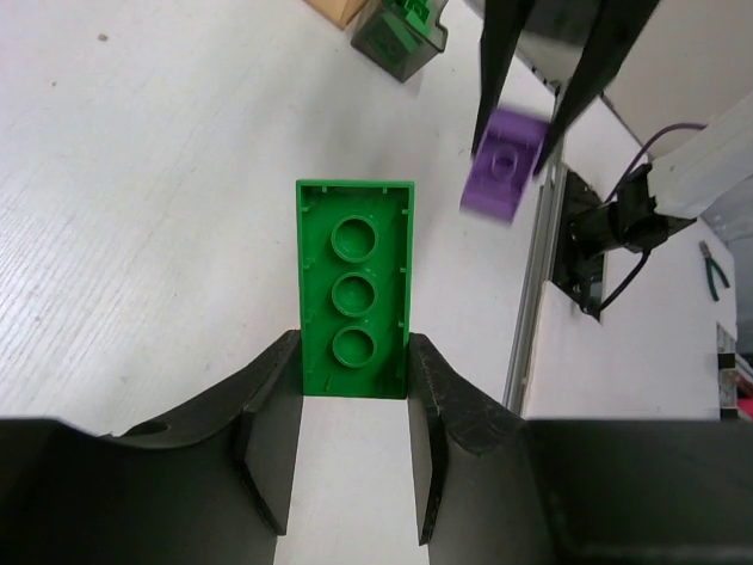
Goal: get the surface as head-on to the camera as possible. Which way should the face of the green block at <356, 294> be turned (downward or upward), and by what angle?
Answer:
Turn it up by 14°
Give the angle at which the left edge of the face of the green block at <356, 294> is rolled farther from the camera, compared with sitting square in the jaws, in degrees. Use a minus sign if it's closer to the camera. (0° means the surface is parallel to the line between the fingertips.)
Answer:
1
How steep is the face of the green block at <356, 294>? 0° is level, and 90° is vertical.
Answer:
45°
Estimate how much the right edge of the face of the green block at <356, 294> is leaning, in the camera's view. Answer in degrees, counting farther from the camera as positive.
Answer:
-4
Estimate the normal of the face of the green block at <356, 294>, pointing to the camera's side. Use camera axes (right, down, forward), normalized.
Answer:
[-0.02, 0.22, -0.98]
